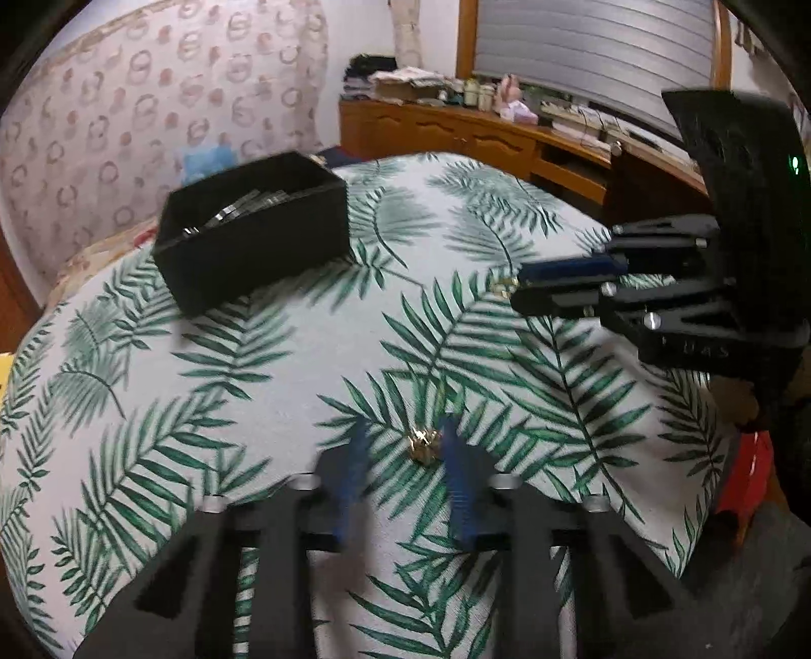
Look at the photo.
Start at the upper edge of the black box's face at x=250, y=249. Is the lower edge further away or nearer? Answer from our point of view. Further away
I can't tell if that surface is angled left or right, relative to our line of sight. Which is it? Right
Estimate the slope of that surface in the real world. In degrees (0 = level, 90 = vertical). 89°
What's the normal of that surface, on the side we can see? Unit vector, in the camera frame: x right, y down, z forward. x=0.54, y=0.65, z=-0.54
